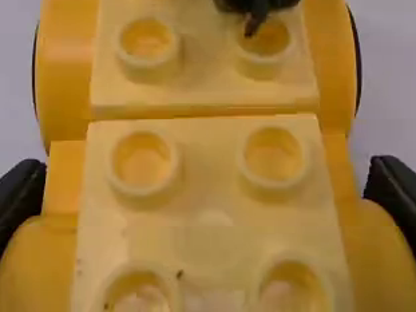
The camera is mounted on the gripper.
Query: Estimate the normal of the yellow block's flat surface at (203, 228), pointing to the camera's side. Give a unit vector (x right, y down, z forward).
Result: [-0.01, -0.38, -0.93]
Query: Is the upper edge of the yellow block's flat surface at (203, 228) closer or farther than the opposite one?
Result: farther
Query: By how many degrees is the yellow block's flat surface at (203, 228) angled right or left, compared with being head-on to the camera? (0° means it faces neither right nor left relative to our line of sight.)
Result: left by 1 degree
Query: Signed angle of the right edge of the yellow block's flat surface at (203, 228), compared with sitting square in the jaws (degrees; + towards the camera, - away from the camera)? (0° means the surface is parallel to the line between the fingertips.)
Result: -1
